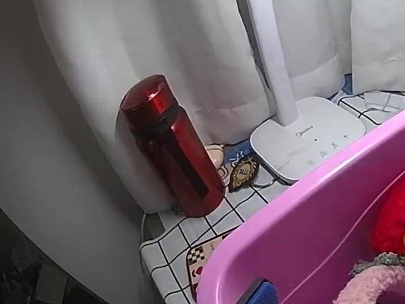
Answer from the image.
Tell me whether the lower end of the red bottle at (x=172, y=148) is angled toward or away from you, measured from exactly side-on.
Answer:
away
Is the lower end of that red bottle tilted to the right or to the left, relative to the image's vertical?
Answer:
right
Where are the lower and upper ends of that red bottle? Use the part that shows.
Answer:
(x=214, y=211) and (x=136, y=83)
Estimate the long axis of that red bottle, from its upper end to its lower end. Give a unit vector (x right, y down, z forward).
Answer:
(0.47, 0.74, 0.48)
